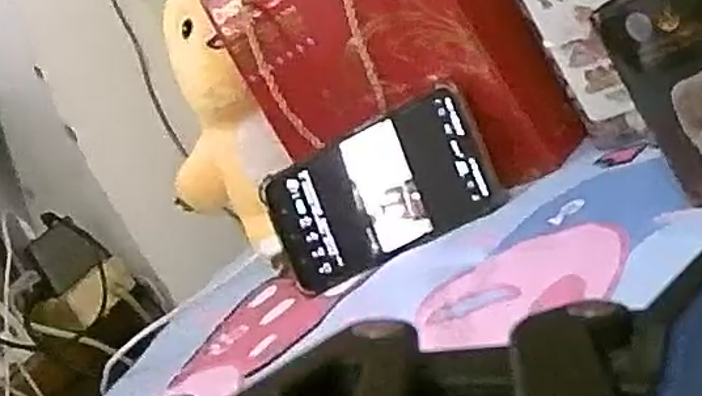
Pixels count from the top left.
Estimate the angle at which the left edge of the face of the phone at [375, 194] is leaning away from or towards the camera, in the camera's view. Away by 33°
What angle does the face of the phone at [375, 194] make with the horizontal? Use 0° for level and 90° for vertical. 70°
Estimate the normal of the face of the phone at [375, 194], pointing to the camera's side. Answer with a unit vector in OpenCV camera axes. [-0.57, 0.12, -0.82]
